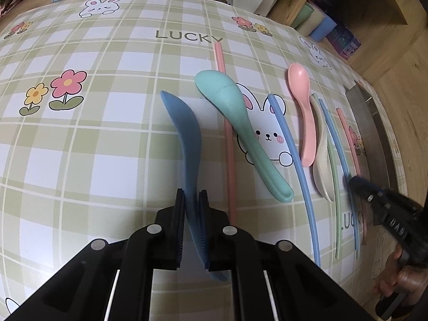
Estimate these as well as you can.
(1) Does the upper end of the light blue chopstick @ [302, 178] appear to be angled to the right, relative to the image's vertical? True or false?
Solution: False.
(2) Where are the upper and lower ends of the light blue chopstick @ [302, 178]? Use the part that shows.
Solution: [269, 93] and [318, 267]
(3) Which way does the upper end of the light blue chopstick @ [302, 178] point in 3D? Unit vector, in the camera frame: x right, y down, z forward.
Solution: [-0.25, -0.94, 0.23]
